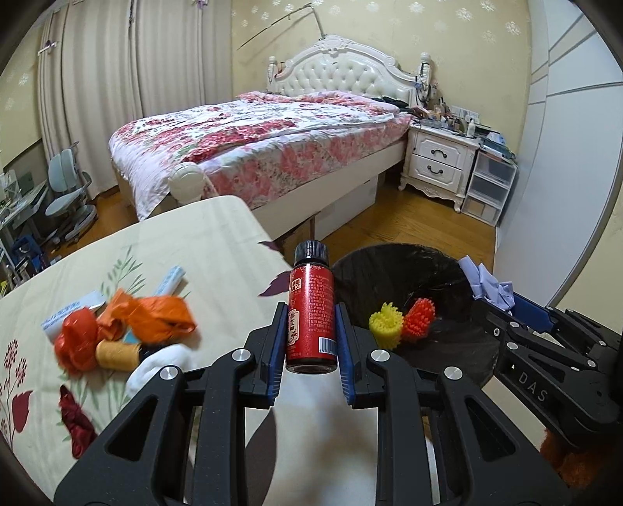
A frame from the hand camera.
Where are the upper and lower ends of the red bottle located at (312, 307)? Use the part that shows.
(312, 240) and (311, 373)
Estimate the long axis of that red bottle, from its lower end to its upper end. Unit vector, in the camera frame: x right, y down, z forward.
x=0.01, y=-0.74, z=0.67
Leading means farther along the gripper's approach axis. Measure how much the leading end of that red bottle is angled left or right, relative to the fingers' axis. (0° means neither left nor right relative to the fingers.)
1 degree right.
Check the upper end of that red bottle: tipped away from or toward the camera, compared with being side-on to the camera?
Away from the camera.
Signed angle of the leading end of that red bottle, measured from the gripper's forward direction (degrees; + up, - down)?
32
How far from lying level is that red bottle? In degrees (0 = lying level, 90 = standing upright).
7 degrees.
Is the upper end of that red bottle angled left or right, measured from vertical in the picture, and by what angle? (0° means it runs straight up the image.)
1 degree right.
